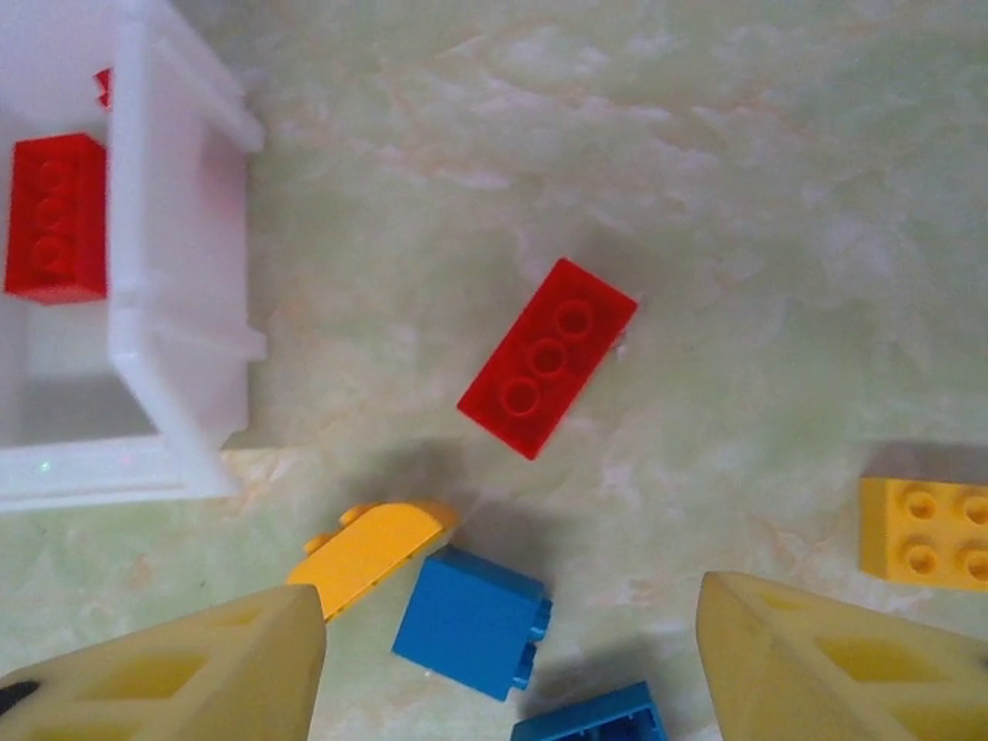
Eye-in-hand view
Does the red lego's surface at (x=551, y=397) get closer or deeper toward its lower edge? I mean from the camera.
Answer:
Closer
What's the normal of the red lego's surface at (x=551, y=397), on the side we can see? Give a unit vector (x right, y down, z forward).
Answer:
x=-0.20, y=-0.20, z=-0.96
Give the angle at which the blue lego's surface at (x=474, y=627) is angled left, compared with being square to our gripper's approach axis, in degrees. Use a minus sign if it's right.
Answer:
7
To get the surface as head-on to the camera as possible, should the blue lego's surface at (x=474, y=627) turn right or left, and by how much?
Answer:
Turn it 9° right
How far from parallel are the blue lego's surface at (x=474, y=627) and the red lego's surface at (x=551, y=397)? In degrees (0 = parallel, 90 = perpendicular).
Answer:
5°
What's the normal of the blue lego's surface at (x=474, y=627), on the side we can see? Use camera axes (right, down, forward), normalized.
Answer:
x=-0.13, y=-0.15, z=-0.98
